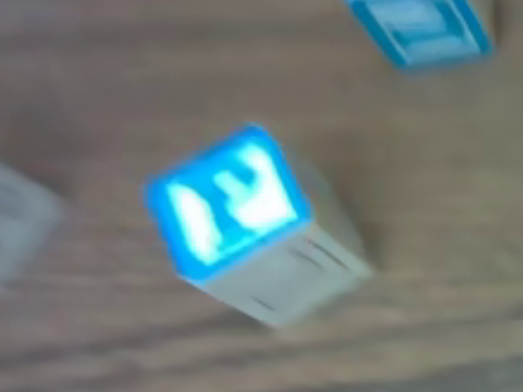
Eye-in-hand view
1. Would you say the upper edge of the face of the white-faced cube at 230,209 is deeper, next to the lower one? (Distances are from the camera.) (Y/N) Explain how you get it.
Normal (right, down, forward): (-0.52, -0.45, -0.72)
Result: Y
